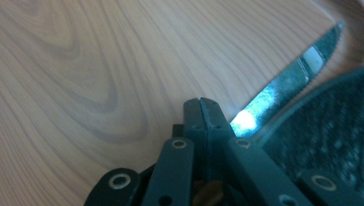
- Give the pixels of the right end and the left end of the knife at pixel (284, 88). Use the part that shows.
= (348, 26) and (236, 135)
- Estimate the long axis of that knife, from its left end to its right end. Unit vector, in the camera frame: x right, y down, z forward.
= [0.72, -0.70, 0.01]
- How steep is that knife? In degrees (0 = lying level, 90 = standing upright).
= 1 degree
